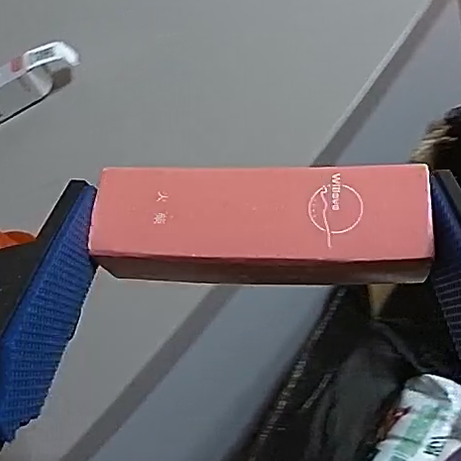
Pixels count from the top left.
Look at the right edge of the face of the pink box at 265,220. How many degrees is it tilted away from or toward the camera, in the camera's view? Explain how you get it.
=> Normal (right, down, forward): (-0.15, -0.31, -0.94)
Result: Toward by 6°
